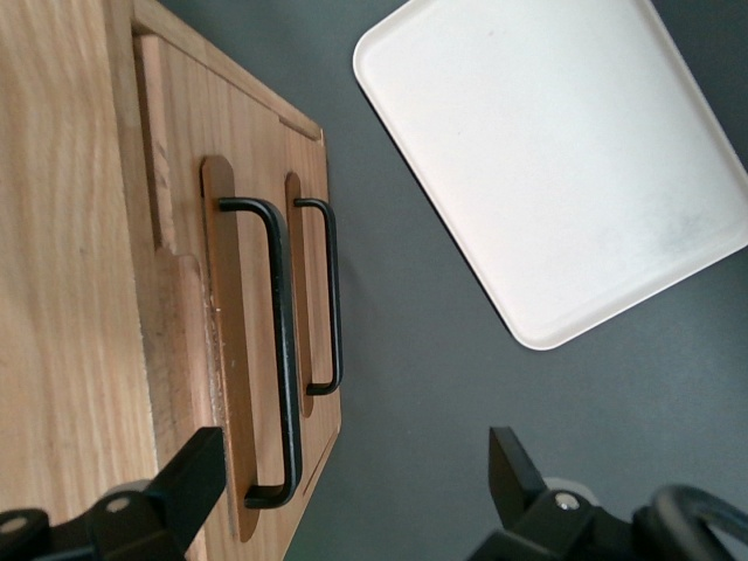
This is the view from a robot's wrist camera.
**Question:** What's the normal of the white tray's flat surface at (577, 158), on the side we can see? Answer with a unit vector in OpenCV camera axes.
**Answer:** [-0.15, 0.15, -0.98]

